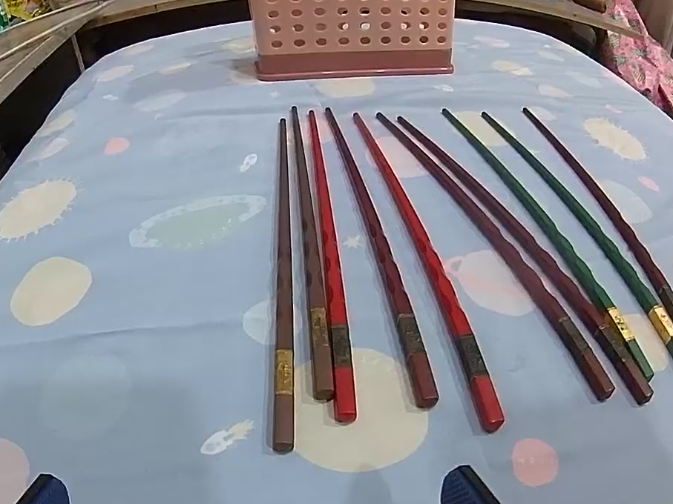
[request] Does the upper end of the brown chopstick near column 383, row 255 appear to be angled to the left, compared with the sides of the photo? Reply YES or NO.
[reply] YES
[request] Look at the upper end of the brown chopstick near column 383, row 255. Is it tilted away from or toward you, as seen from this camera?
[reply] Away.
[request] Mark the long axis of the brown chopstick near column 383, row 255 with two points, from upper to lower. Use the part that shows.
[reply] column 326, row 107 and column 429, row 407
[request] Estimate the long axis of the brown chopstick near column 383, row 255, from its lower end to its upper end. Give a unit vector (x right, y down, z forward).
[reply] (-0.16, -0.66, 0.73)
